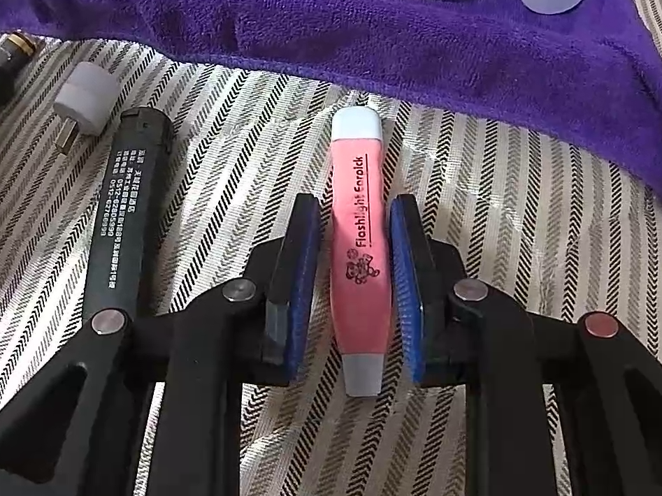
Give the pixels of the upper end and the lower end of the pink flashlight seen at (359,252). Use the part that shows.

(355,106) and (363,397)

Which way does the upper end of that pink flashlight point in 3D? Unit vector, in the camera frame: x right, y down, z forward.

[0.00, -0.97, 0.23]

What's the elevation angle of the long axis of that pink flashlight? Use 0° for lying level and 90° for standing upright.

5 degrees.

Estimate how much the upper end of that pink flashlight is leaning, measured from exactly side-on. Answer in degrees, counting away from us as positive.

14

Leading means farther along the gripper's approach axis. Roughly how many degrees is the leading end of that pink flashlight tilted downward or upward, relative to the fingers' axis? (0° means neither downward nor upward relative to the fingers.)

Upward by 42 degrees.

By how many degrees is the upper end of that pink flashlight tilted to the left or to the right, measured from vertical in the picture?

To the left by 2 degrees.

